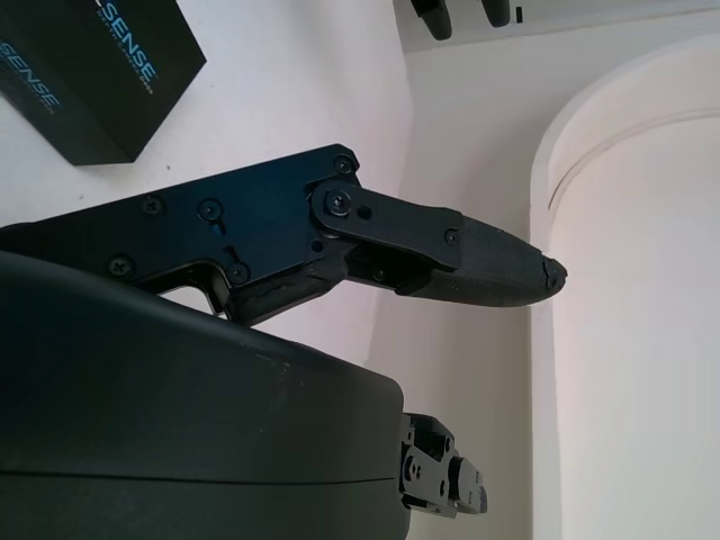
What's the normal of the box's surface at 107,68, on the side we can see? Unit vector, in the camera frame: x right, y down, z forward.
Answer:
x=0.94, y=0.16, z=-0.31
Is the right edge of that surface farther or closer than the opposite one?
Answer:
Farther
